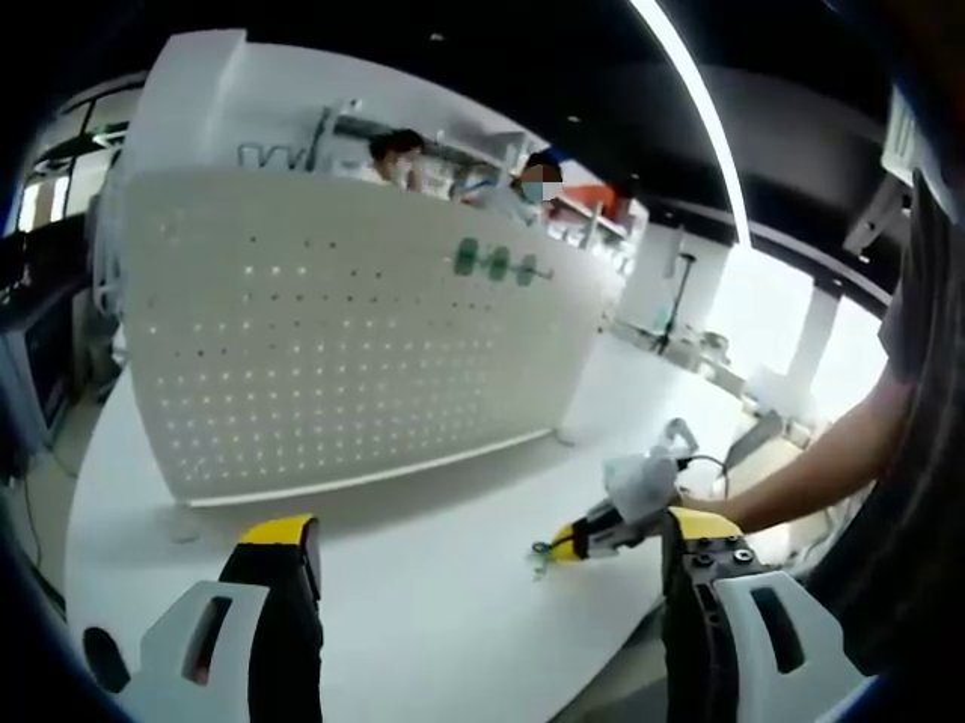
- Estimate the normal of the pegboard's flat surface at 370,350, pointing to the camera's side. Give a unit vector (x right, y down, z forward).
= x=0.59, y=0.43, z=-0.68
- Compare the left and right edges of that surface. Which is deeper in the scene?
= The right edge
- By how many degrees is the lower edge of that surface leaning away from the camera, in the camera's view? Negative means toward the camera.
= 25
